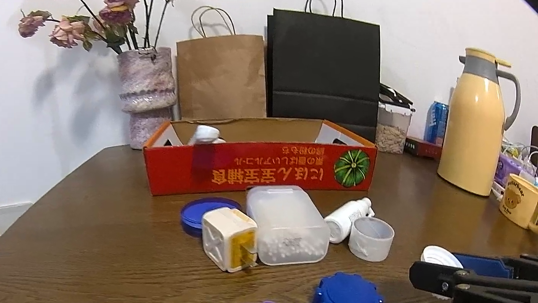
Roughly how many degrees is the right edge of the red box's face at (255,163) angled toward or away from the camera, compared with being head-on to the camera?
Away from the camera by 9°.
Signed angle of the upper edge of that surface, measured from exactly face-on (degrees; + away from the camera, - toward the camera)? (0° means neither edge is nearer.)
-21
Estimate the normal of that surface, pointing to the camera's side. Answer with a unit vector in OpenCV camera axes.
[0.18, 0.31, -0.93]
